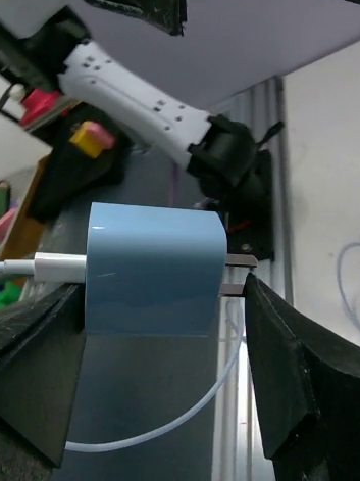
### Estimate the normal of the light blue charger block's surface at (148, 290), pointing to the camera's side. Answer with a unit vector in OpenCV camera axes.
x=0.09, y=0.40, z=-0.91

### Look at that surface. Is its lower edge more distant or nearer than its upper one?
More distant.

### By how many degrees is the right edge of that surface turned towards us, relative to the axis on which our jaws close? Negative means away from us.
-6

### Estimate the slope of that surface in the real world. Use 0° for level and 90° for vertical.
71 degrees.

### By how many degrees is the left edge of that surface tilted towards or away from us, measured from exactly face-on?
1 degree towards.

